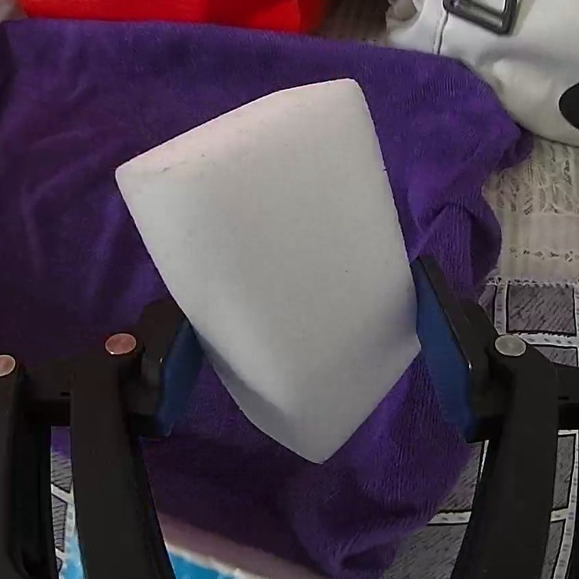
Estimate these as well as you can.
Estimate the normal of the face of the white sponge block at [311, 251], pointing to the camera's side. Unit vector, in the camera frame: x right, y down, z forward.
[0.47, 0.29, -0.84]

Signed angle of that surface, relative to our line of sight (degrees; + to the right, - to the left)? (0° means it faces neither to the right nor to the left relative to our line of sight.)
32

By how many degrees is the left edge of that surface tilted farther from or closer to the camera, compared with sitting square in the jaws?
31 degrees closer

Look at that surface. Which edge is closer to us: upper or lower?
upper

